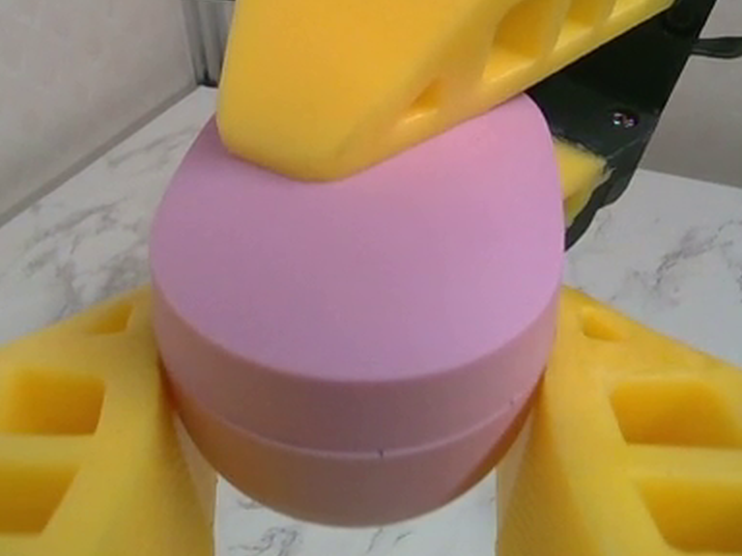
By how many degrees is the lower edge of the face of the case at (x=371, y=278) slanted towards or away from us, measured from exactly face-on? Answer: 42° towards
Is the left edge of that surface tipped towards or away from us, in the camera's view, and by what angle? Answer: 1° away
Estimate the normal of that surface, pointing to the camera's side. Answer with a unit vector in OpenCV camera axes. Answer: x=-0.01, y=-0.66, z=-0.75
